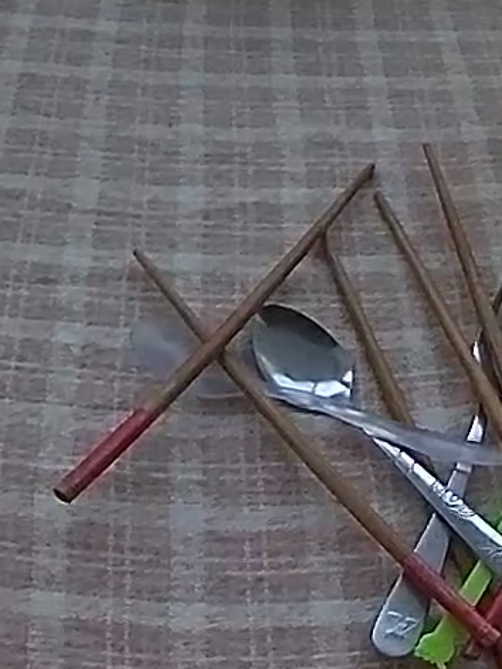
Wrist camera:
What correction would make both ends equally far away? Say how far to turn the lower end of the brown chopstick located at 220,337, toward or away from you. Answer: Turn it 33° away from me.
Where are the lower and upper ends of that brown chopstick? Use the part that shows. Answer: 59,498 and 372,165
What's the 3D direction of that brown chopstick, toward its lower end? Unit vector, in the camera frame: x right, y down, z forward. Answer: x=-0.55, y=0.65, z=-0.53
